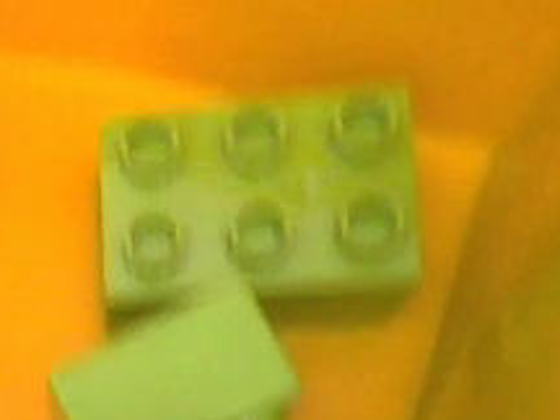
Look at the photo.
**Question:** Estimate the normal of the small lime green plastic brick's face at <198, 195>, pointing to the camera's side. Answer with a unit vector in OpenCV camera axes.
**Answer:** [0.10, -0.37, -0.92]

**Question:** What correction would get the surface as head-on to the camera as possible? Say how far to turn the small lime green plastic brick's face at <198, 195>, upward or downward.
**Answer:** turn it 22° down

